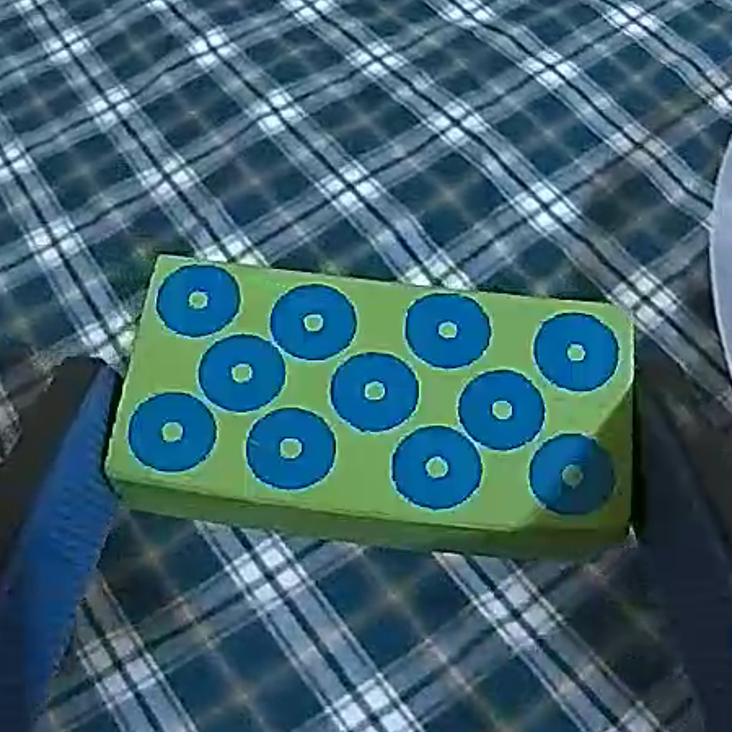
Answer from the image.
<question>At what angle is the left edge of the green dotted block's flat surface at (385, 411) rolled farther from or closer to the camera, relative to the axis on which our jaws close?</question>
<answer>closer to the camera by 1°</answer>
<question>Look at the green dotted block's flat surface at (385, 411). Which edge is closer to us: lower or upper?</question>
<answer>the lower edge</answer>
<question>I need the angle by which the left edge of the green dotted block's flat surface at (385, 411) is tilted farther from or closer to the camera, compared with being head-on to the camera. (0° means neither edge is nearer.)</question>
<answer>closer to the camera by 3°</answer>
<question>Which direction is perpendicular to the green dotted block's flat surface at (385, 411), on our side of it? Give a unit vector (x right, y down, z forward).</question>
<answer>x=0.03, y=-0.41, z=-0.91</answer>
